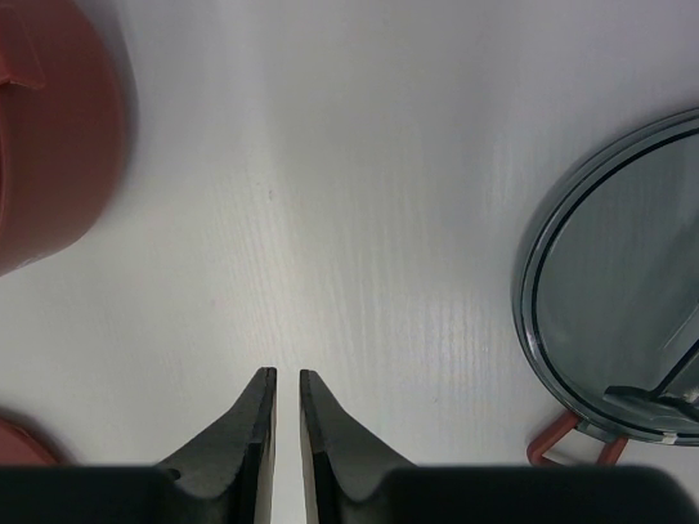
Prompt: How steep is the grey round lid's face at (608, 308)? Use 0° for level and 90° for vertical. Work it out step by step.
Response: Normal (right, down, forward): (-0.10, 0.20, -0.98)
Up: (-0.15, 0.27, -0.95)
Result: 5 degrees

